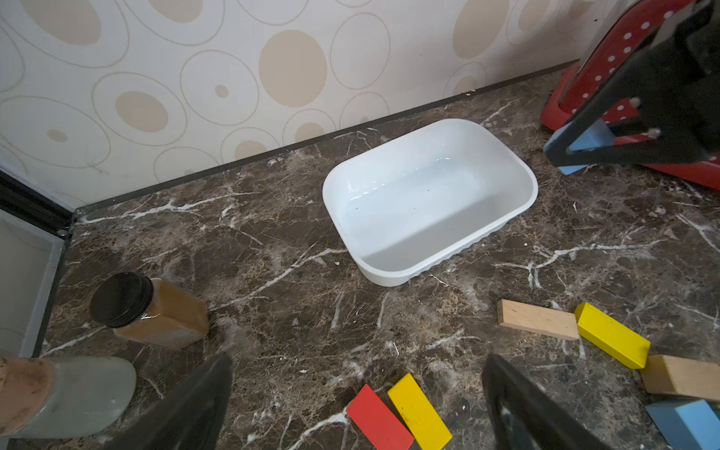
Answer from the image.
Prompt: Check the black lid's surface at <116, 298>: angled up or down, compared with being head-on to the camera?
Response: up

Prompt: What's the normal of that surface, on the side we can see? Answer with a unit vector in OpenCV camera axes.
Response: (0.03, -0.50, -0.87)

